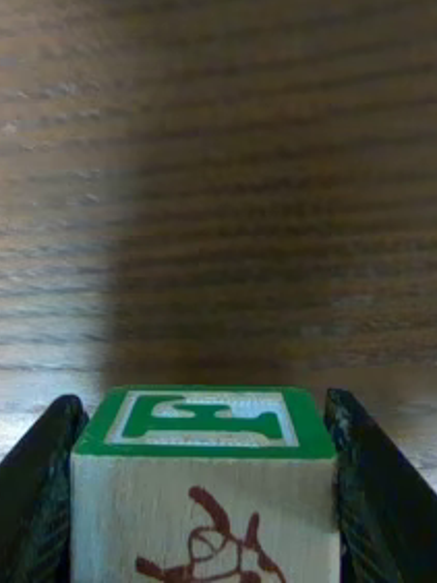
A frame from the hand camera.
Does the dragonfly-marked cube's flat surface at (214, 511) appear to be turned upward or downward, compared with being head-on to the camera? down
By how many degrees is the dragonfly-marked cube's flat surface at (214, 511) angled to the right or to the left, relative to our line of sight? 5° right
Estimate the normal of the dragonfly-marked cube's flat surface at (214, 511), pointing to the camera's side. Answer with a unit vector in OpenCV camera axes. x=0.08, y=0.11, z=-0.99
